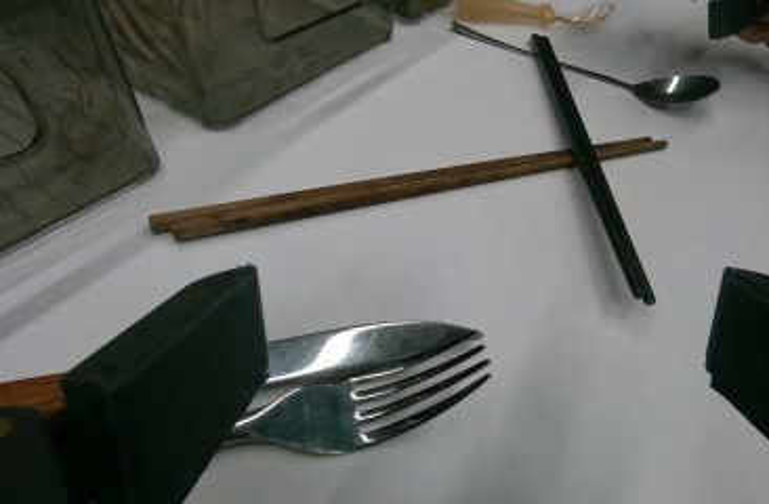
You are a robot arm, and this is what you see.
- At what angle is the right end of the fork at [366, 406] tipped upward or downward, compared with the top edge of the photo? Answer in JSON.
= {"direction": "up", "degrees": 14}
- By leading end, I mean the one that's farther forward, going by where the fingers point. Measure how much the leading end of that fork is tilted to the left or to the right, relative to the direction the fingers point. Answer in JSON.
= {"direction": "right", "degrees": 68}
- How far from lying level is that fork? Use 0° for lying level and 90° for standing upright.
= 3 degrees
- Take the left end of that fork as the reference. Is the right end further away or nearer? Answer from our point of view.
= Further away
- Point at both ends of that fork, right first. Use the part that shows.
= [491, 374] and [223, 442]
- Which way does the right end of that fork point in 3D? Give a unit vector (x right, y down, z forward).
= [0.96, -0.13, 0.23]
